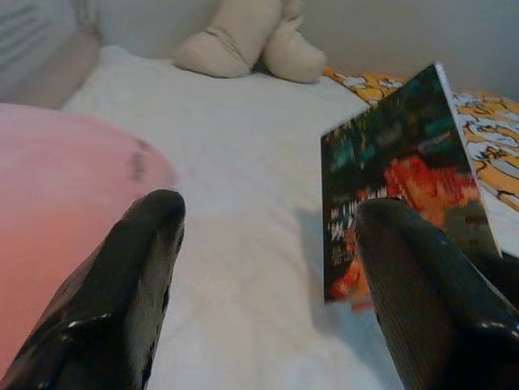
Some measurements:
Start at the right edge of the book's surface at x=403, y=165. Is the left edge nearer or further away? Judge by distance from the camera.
Further away

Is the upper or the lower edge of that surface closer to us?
Lower

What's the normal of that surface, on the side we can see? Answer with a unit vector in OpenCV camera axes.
x=-0.78, y=-0.38, z=-0.49

